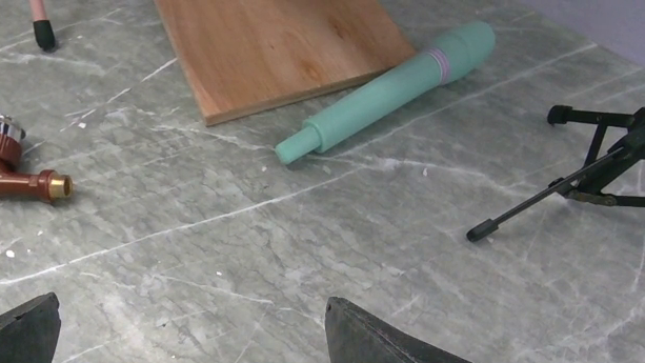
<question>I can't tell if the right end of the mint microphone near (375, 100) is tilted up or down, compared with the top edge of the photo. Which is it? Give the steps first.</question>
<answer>Ends: right (493, 32); left (279, 157)
Result: Up.</answer>
